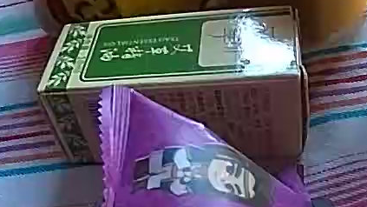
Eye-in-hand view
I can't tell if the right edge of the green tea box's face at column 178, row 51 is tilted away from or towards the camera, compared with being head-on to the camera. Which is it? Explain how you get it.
Normal (right, down, forward): (-0.17, -0.70, -0.70)
Result: towards
